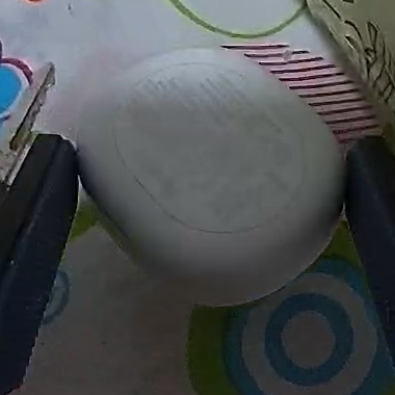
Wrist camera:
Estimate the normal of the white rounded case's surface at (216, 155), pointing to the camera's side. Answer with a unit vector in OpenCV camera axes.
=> (-0.05, -0.38, -0.92)
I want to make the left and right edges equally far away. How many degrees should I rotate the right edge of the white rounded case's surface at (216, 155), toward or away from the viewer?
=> turn it away from the viewer by 2°
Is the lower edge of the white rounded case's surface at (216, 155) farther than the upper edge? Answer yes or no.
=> no
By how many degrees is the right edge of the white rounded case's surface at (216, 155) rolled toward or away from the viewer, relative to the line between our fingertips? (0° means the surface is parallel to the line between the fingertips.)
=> toward the viewer by 2°
